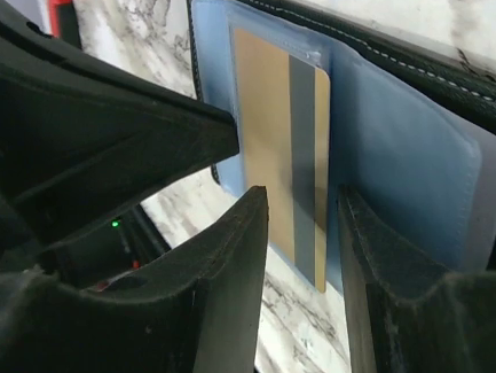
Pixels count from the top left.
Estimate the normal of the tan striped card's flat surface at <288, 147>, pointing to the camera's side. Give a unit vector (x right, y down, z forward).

[-0.83, 0.37, -0.41]

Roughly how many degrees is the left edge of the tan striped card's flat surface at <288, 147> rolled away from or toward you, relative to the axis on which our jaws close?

49° away from me

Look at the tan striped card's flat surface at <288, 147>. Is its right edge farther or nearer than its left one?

Nearer

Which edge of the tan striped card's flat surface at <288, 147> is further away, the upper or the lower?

The lower edge

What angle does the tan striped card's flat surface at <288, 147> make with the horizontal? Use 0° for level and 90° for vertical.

1°

